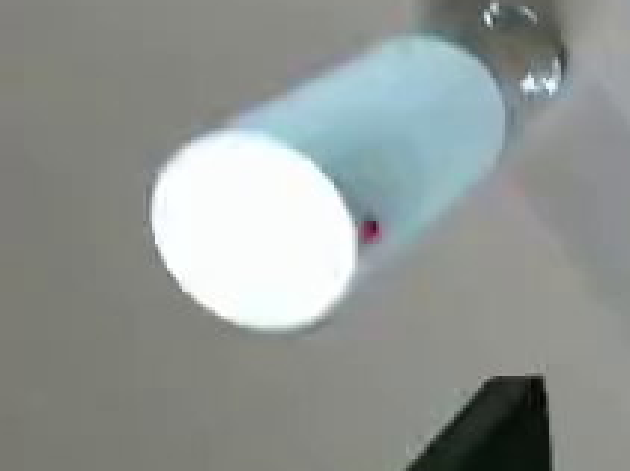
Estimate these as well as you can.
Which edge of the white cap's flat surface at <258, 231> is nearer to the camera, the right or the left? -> Right
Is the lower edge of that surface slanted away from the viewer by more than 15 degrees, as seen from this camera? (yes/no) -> Yes
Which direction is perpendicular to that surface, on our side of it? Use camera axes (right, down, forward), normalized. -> (-0.46, 0.35, -0.82)
